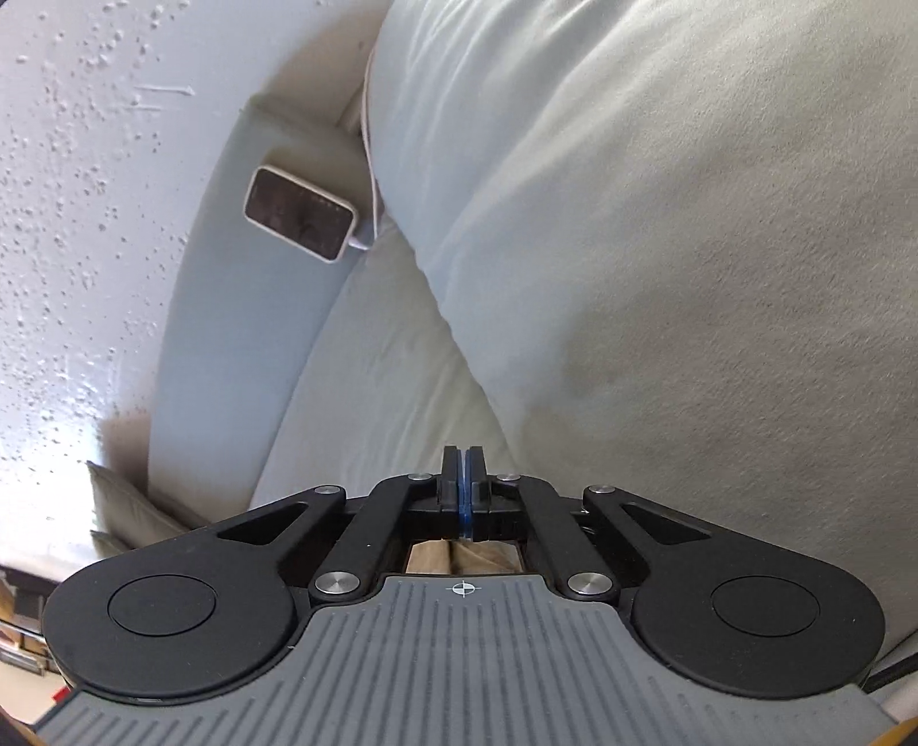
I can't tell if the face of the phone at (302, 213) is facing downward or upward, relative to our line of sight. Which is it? down
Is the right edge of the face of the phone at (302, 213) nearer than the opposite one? yes
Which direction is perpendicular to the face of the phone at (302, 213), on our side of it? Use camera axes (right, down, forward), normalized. x=-0.14, y=0.50, z=-0.86
